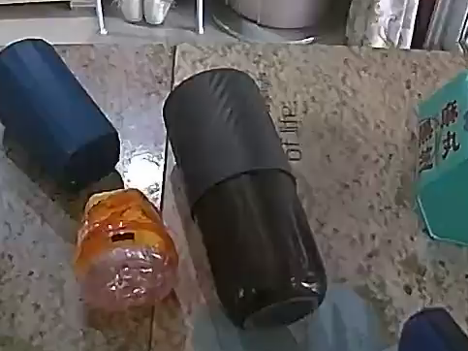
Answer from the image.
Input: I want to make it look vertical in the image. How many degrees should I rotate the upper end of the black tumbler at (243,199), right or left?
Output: turn it 16° right
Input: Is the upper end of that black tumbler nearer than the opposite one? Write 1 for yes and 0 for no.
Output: 0
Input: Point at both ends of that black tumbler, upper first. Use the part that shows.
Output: (206,71) and (278,327)
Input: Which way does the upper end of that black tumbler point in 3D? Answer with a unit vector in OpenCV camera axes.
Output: x=-0.24, y=-0.84, z=0.48
